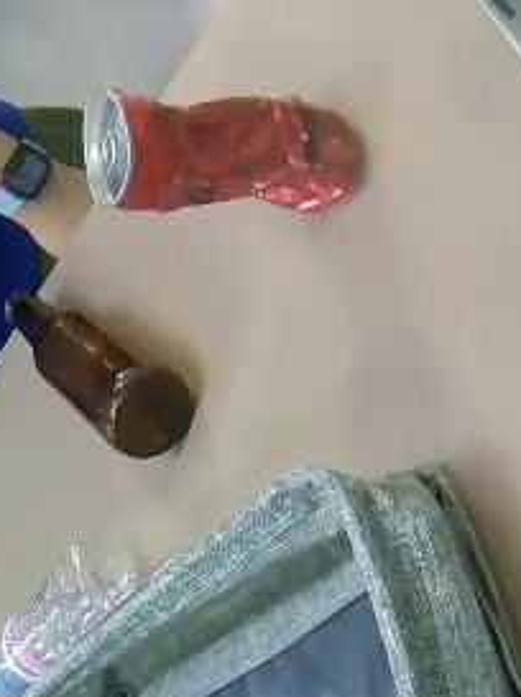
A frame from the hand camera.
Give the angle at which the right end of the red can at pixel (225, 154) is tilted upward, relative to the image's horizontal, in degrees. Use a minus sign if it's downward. 0
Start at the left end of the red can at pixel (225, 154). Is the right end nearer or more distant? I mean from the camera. more distant
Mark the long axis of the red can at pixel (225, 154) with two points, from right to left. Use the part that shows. (366, 158) and (84, 157)
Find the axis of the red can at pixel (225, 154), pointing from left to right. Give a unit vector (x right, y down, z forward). x=0.81, y=-0.10, z=0.58
